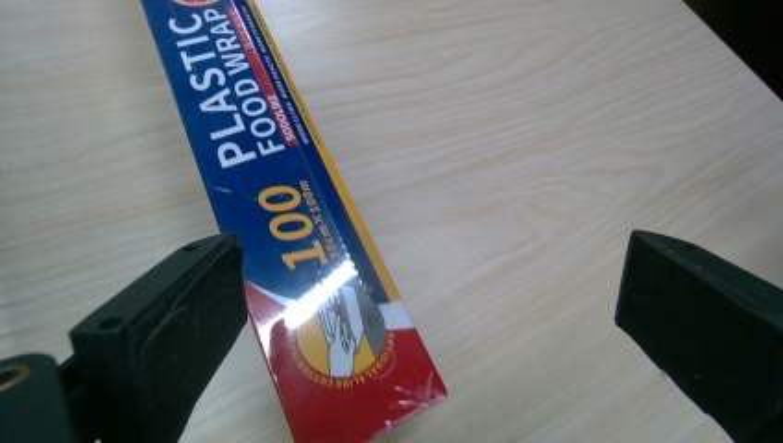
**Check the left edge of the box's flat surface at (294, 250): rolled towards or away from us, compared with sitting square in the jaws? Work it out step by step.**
Normal (right, down, forward): x=0.15, y=-0.40, z=-0.90
Line between the fingertips: x=1.00, y=0.01, z=0.00
Result: towards us

